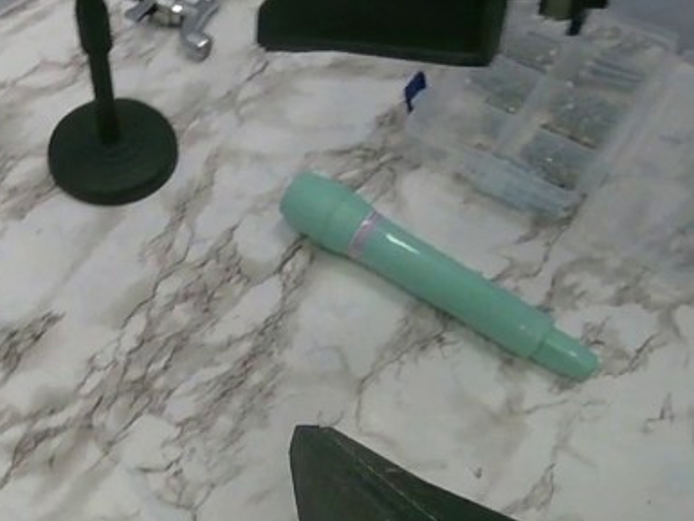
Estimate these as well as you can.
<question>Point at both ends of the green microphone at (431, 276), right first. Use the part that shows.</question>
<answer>(594, 372) and (287, 192)</answer>
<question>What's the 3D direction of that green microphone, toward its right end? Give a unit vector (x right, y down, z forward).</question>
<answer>(0.84, 0.53, -0.13)</answer>
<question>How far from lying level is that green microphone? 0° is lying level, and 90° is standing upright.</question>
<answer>3 deg</answer>
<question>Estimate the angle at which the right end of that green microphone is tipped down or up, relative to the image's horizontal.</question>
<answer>30 deg down</answer>
